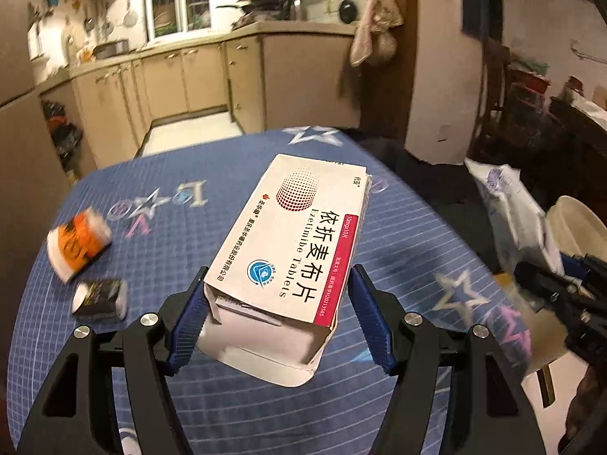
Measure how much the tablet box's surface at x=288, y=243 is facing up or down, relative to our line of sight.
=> 31° up.
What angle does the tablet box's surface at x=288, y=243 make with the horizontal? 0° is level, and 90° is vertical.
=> 12°.
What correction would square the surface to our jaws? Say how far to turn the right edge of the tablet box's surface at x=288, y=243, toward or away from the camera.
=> Turn it 3° away from the camera.
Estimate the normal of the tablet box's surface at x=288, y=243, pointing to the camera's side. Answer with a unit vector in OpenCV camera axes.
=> x=0.03, y=-0.57, z=-0.82
